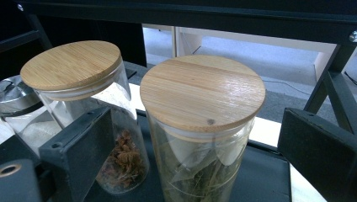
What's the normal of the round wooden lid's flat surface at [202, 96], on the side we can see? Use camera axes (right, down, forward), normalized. x=-0.04, y=-0.76, z=-0.65
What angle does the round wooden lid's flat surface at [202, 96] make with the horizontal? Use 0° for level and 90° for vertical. 2°.
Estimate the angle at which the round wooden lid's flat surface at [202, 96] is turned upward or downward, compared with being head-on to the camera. 51° upward.
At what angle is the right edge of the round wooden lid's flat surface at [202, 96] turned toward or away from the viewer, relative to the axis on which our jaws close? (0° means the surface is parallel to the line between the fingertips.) 3° toward the viewer.
